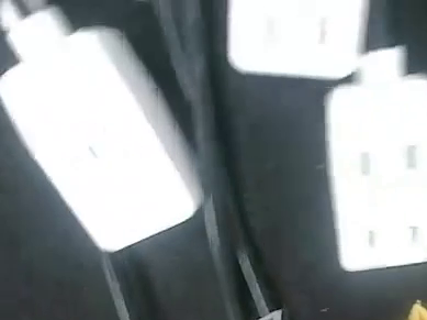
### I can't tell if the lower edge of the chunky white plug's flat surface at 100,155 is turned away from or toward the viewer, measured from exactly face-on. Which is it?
Away.

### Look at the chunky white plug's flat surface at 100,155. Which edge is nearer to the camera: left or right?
Right.

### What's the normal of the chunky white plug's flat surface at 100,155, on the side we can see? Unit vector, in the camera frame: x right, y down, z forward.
[-0.23, 0.23, -0.94]

